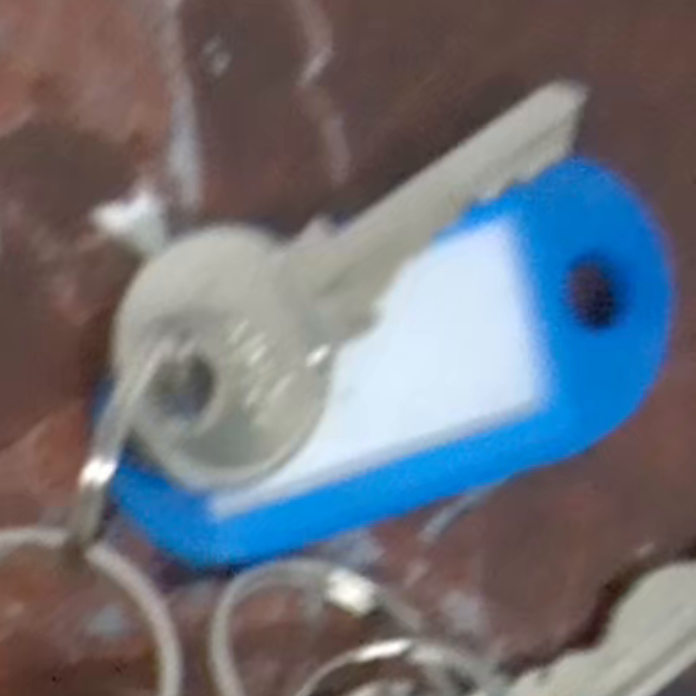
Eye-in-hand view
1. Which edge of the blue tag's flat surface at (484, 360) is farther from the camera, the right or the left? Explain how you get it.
Normal (right, down, forward): x=0.59, y=-0.25, z=-0.77
Result: right
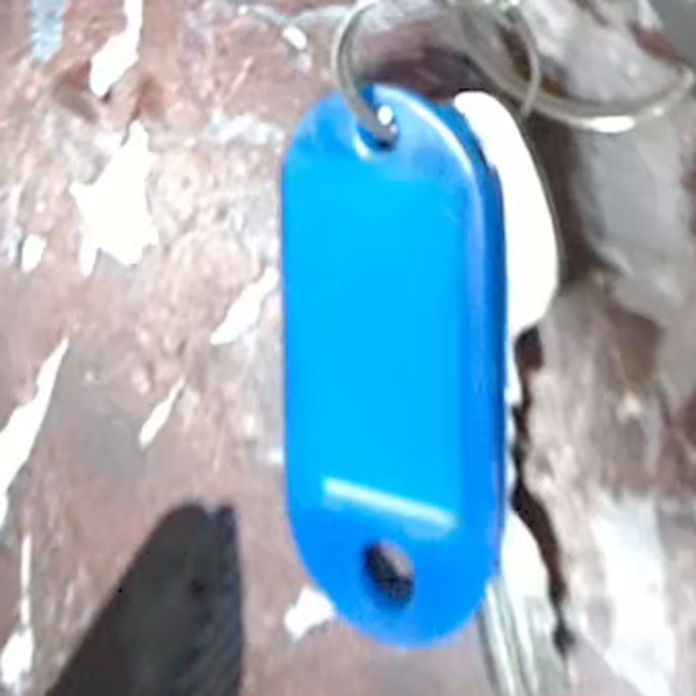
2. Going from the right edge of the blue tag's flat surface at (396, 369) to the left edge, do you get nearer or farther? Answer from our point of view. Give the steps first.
Normal (right, down, forward): x=-0.45, y=0.37, z=-0.82
Result: farther
